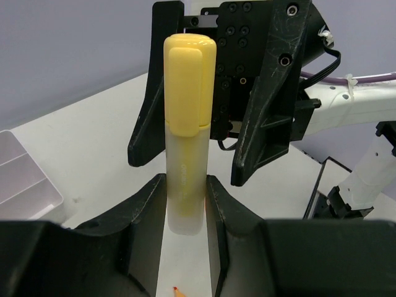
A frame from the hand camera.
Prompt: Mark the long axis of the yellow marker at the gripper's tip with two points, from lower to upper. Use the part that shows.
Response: <186, 234> and <189, 34>

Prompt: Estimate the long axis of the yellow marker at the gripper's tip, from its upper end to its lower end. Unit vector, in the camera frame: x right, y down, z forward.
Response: (-0.04, 0.85, 0.52)

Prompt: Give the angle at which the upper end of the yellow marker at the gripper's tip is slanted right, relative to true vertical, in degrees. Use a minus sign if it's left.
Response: -17

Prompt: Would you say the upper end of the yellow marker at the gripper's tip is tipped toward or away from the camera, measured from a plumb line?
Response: Away from the camera

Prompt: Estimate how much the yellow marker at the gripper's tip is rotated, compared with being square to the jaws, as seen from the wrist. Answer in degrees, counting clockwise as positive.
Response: 2

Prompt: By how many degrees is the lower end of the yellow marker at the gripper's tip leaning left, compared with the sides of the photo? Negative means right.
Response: 1

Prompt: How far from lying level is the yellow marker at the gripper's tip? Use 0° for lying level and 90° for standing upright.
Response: 70 degrees

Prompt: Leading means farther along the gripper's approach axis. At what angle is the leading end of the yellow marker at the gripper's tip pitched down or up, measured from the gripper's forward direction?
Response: 72 degrees up

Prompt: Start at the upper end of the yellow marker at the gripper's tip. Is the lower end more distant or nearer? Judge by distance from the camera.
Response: More distant

